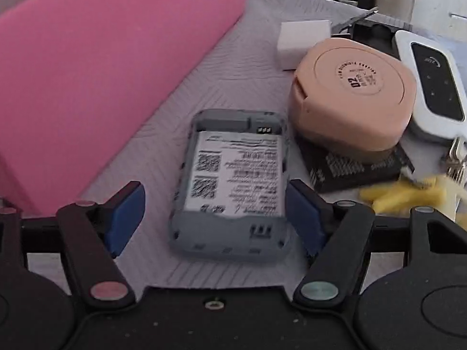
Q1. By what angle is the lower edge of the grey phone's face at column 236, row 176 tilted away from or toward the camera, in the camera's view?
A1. 40° toward the camera

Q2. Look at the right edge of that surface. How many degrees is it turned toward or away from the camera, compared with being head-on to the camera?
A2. 0°

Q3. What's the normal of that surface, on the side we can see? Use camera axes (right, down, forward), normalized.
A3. x=-0.01, y=-0.64, z=-0.77

